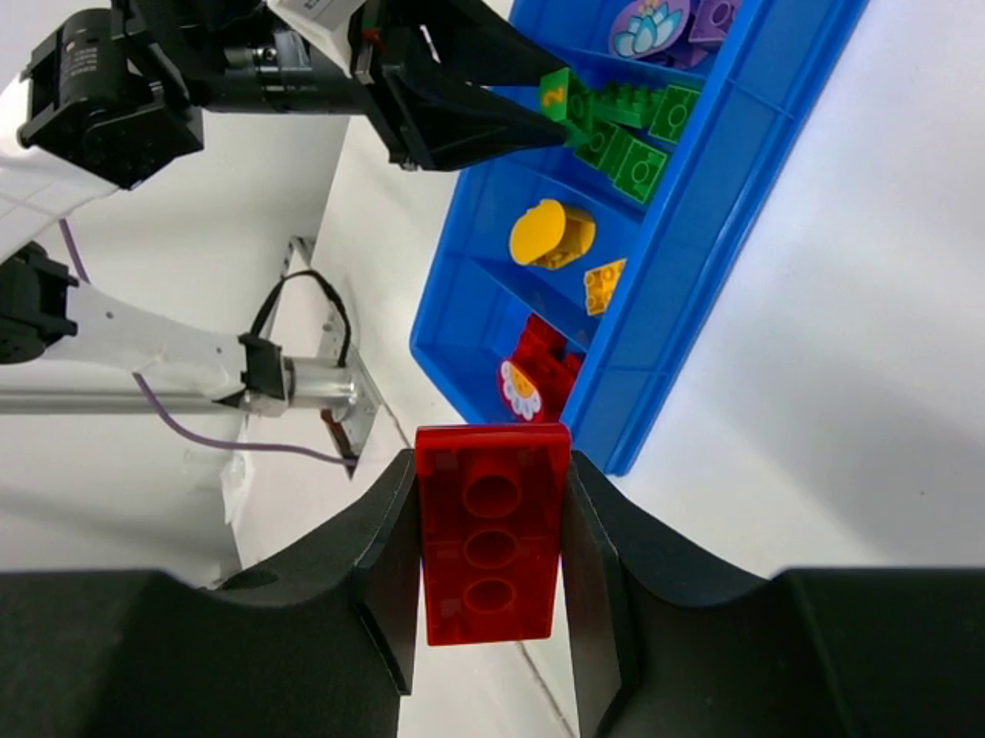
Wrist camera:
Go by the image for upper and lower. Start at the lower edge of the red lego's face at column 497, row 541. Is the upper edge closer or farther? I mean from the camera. closer
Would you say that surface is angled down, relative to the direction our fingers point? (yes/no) no
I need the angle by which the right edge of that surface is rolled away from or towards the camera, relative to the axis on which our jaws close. away by 7°
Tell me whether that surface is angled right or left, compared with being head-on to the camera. right
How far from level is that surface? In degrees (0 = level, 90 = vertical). 64°
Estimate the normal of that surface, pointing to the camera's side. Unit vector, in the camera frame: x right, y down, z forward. (0.12, 0.41, -0.90)
